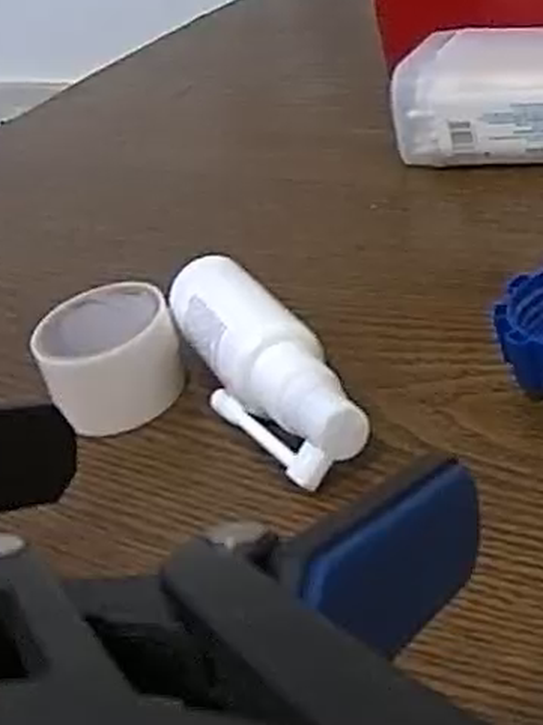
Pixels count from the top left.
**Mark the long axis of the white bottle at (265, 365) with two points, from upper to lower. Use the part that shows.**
(190, 262) and (344, 464)

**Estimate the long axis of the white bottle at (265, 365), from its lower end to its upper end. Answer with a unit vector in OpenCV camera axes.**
x=-0.44, y=-0.54, z=0.72

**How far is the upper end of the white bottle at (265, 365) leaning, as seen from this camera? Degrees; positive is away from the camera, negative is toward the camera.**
47

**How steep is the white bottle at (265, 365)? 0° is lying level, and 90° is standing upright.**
12 degrees

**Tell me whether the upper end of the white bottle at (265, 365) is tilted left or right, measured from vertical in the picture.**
Left

